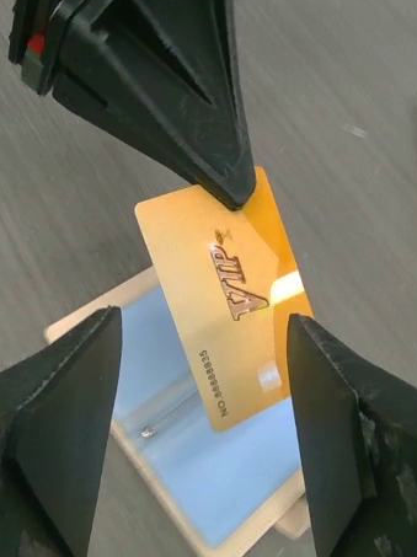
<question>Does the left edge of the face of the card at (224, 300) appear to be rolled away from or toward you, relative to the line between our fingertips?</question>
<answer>toward me</answer>
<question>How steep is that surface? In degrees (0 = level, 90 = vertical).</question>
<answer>22 deg</answer>
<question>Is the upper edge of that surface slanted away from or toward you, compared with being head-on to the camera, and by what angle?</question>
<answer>2 deg away from me</answer>
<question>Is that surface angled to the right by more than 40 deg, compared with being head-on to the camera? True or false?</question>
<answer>false</answer>
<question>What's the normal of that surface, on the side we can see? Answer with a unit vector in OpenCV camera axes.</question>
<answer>[0.35, -0.07, -0.93]</answer>
